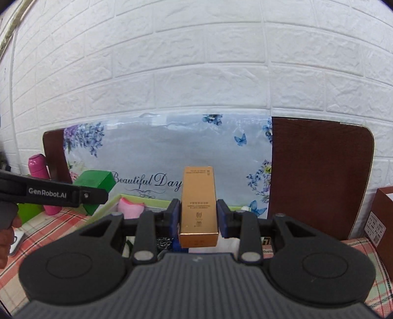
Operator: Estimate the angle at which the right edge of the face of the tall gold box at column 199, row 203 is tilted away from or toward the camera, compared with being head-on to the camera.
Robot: toward by 2 degrees
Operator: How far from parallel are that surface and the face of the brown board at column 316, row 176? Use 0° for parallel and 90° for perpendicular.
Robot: 68 degrees
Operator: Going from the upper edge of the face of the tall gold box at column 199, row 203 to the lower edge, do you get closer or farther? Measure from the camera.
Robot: closer
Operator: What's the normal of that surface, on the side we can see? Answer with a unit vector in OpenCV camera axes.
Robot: [-0.04, -0.78, -0.62]
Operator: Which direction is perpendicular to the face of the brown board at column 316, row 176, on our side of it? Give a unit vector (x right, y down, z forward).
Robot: [-0.26, 0.28, -0.93]
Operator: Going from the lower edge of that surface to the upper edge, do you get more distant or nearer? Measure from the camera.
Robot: nearer
